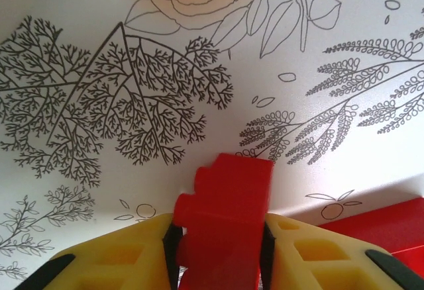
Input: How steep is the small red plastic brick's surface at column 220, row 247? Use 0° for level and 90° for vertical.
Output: 10 degrees
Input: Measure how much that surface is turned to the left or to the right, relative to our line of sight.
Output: left by 12 degrees
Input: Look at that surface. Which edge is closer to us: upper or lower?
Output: upper
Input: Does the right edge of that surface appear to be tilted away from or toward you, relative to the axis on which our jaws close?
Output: toward
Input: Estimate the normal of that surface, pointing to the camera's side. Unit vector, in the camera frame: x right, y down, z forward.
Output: (-0.17, 0.38, -0.91)
